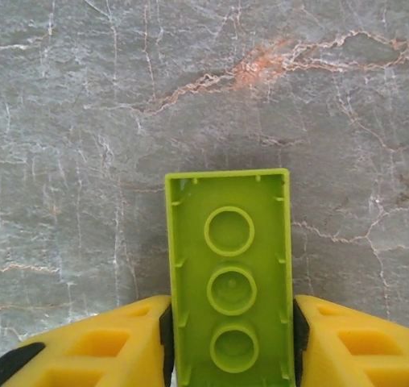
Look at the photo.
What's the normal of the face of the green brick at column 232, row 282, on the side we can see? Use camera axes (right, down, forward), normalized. (-0.11, 0.06, -0.99)
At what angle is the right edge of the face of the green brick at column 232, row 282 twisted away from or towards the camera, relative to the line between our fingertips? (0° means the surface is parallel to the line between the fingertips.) 1° towards
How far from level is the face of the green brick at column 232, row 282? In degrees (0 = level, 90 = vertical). 0°
